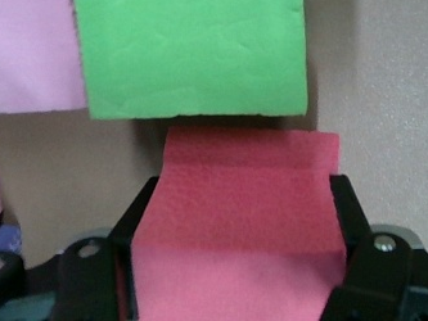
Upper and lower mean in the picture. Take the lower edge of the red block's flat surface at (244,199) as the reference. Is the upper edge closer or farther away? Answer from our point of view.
Farther away.
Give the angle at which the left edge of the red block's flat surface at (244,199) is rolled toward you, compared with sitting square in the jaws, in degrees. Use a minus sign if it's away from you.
2
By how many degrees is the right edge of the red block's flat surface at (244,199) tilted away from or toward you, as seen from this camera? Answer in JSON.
{"direction": "toward", "degrees": 1}
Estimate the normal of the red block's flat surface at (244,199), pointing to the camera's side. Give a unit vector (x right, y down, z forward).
(-0.03, -0.83, -0.56)
